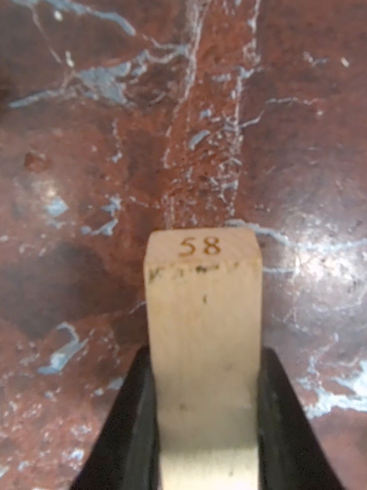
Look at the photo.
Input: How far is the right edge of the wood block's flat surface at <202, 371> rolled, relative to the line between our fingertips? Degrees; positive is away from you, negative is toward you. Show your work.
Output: Normal (right, down, forward): (-0.02, 0.46, -0.89)
Line between the fingertips: (1.00, 0.00, -0.08)
Result: 3
